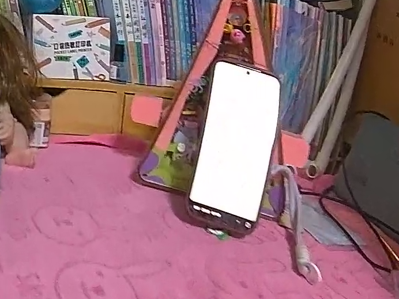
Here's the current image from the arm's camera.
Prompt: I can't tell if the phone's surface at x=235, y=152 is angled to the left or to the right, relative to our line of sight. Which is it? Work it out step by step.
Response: Normal (right, down, forward): (0.07, -0.19, -0.98)
Result: To the right

